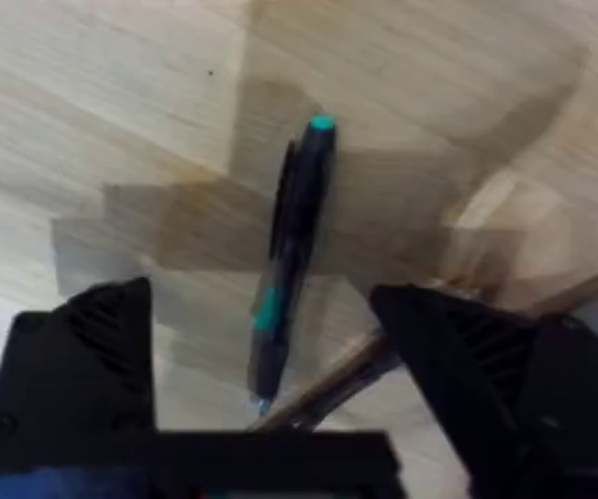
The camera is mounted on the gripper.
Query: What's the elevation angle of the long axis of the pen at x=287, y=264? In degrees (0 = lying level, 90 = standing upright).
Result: 1°
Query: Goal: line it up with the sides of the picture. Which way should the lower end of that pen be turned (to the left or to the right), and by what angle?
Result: turn it to the right by 12°
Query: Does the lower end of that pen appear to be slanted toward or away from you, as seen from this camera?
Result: away from me
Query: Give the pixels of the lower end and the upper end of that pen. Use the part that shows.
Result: x=256, y=412 and x=319, y=113
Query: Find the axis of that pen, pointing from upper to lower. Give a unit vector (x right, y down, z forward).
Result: x=-0.18, y=0.83, z=0.52
